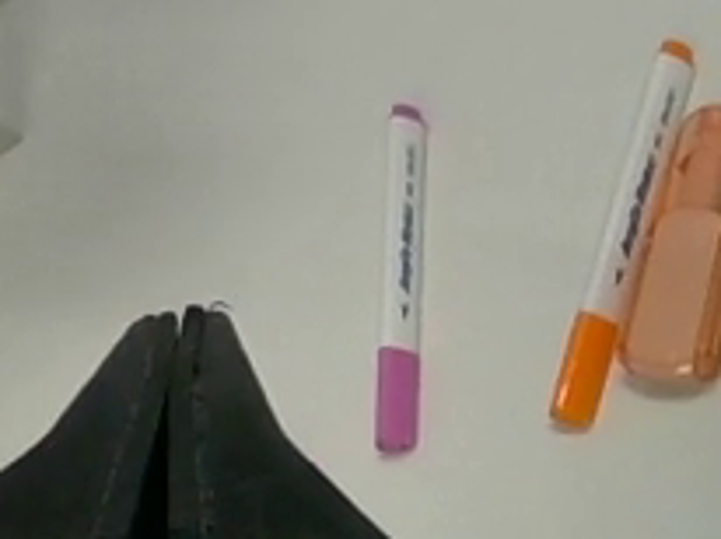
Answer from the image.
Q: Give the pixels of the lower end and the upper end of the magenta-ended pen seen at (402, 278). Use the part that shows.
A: (394, 453) and (410, 106)
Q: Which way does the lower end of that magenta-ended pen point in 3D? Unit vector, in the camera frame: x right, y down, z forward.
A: [-0.06, 0.86, -0.51]
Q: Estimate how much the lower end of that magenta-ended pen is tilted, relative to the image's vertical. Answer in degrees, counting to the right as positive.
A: -3
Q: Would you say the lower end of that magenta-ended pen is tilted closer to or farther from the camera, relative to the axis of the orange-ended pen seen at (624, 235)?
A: closer
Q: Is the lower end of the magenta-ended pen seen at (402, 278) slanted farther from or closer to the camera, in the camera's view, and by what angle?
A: 31 degrees closer
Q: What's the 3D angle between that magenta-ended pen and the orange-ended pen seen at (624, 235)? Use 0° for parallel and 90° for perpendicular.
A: 19 degrees
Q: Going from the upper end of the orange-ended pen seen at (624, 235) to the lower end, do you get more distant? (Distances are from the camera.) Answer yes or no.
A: no
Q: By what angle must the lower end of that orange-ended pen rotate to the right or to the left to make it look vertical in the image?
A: turn it 17 degrees right
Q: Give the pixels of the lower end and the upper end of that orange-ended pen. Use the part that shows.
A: (565, 427) and (682, 40)
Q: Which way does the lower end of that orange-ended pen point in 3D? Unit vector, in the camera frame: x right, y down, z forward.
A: [-0.34, 0.88, -0.34]
